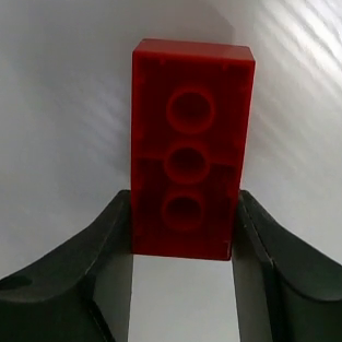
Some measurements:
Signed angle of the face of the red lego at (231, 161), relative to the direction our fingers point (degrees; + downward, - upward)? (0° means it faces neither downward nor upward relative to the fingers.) -28
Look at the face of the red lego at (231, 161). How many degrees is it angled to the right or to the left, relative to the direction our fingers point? left by 2 degrees
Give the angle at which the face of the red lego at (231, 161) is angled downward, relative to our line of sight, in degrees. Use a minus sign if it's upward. 25
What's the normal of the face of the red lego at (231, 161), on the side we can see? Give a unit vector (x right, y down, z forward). x=-0.07, y=0.44, z=-0.90
